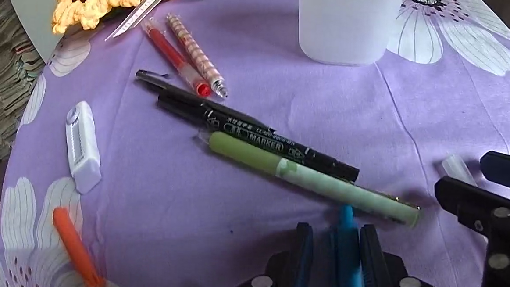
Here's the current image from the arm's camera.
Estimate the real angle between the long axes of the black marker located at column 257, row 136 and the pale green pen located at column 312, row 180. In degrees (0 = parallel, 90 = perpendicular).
3 degrees
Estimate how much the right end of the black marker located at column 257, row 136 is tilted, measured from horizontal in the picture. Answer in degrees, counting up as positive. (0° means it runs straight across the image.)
-22
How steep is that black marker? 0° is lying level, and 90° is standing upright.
2 degrees
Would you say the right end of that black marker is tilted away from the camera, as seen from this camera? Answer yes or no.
No
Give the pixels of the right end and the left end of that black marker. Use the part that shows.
column 357, row 177 and column 158, row 96
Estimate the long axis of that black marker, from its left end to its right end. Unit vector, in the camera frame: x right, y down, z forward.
[0.85, 0.35, -0.40]
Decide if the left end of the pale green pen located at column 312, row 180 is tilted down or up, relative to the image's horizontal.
Up
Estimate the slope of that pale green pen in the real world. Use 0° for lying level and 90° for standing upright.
0 degrees
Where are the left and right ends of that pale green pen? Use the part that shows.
column 206, row 139 and column 418, row 218
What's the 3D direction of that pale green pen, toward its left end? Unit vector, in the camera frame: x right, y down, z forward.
[-0.88, -0.33, 0.35]
